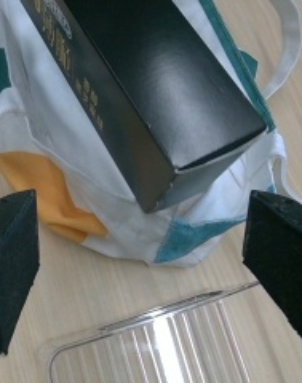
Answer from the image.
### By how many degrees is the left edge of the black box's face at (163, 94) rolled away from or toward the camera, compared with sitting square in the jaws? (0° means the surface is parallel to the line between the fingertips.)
3° toward the camera

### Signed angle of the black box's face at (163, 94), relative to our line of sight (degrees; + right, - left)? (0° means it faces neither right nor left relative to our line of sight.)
14

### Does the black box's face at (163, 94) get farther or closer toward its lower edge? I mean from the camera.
Closer

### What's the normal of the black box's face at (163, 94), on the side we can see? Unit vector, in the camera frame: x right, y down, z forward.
[0.17, -0.31, -0.93]

